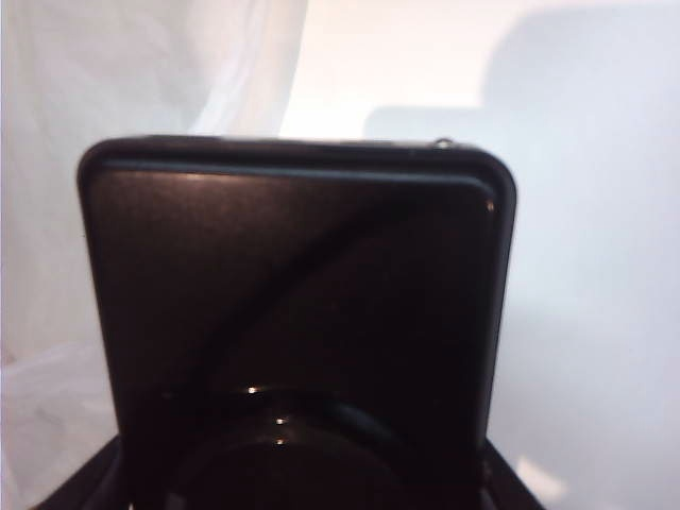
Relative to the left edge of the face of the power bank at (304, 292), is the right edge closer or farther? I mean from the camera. Closer
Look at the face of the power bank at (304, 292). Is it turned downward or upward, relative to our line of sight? Downward
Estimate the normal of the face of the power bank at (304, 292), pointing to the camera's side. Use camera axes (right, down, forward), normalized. (-0.11, 0.29, -0.95)
